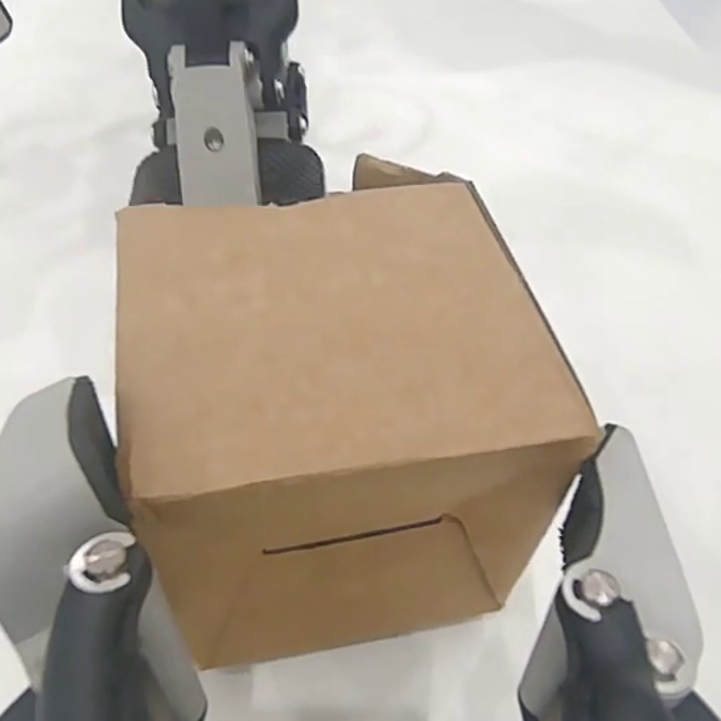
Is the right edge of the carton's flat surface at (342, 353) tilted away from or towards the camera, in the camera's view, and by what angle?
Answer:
0°
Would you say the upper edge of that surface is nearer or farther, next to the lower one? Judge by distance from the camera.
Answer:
farther
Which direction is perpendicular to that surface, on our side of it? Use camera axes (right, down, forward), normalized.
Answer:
[0.03, -0.69, -0.73]
